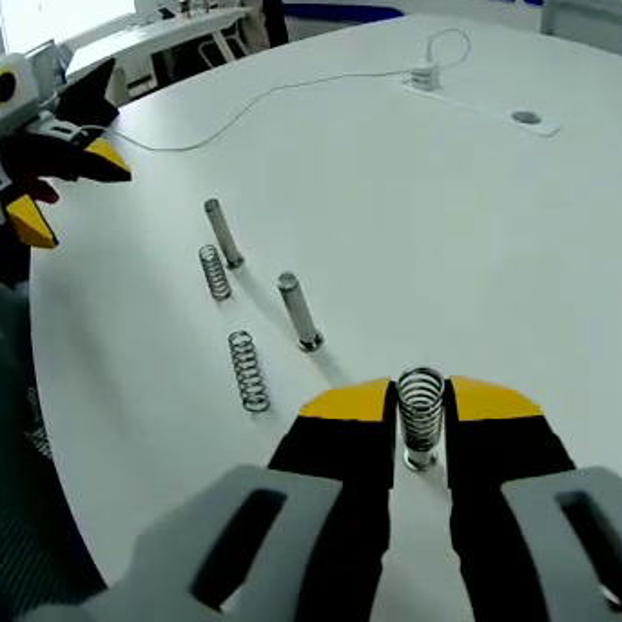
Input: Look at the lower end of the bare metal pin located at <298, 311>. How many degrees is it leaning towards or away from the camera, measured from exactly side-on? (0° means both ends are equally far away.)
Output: 52 degrees away from the camera
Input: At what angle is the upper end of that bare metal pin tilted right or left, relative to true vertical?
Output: 0 degrees
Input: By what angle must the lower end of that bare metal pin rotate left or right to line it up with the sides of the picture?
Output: turn it 21 degrees left
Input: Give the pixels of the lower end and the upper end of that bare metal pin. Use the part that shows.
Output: <314, 350> and <284, 272>
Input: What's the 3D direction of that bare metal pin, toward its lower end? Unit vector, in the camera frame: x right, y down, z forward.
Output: x=0.20, y=0.59, z=0.78
